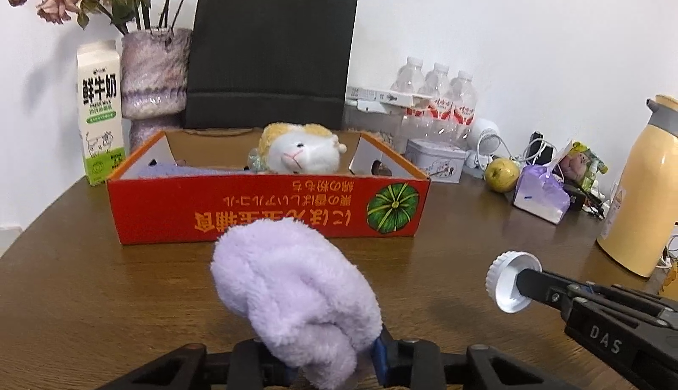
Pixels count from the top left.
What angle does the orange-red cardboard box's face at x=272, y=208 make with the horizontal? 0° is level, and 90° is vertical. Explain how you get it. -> Normal (right, down, forward): [0.25, 0.44, -0.87]
Up: [0.12, -0.92, -0.37]
Result: 87°.
